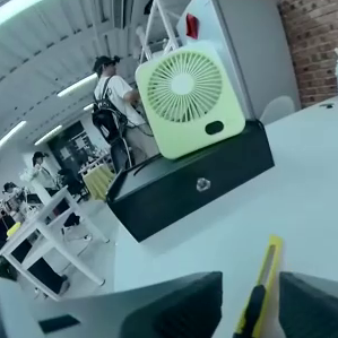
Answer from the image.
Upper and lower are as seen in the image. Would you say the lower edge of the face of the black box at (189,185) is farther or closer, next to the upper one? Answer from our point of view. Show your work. Normal (right, down, forward): [0.08, 0.25, -0.97]
Result: farther
